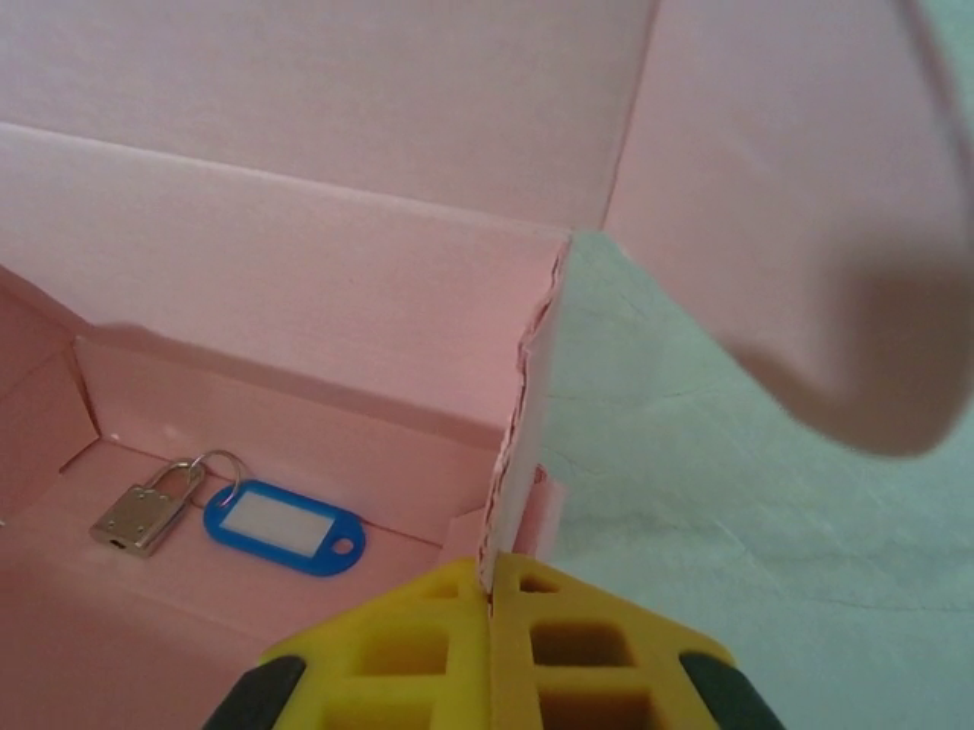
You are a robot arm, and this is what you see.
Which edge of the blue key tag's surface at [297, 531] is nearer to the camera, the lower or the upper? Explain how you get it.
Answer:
Normal (right, down, forward): x=-0.04, y=-0.47, z=-0.88
Result: The lower edge.
